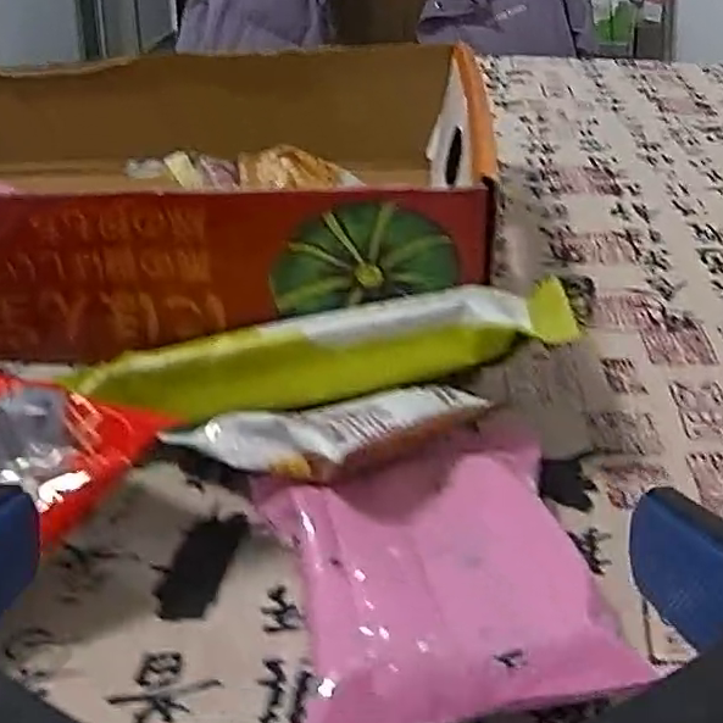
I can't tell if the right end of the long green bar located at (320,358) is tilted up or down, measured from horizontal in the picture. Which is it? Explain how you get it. Ends: right (574,309); left (66,402)
Result: Up
